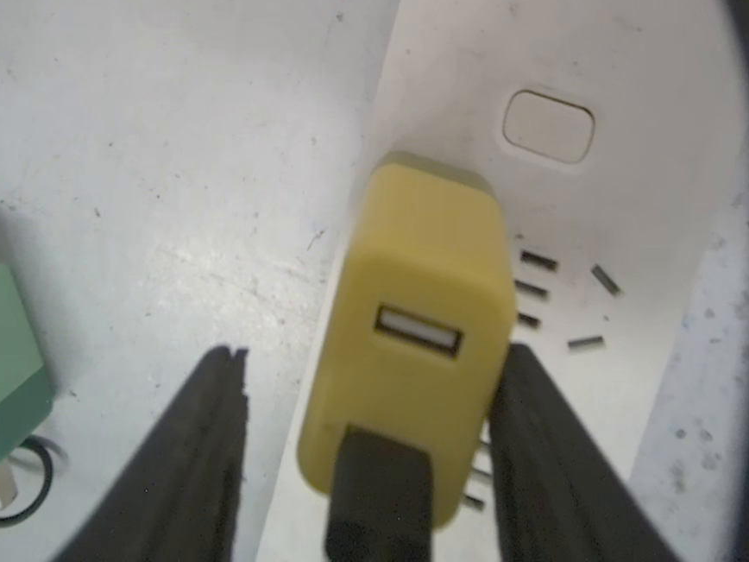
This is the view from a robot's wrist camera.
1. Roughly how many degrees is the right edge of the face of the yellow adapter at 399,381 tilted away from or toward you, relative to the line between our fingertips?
Toward by 6°.
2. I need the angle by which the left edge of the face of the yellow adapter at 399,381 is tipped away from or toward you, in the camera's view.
Away by 5°.
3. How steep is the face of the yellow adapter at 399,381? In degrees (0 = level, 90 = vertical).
4°.
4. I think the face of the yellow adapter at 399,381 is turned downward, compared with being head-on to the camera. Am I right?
Yes.
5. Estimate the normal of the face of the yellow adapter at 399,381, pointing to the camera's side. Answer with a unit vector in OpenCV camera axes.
[-0.11, 0.34, -0.93]
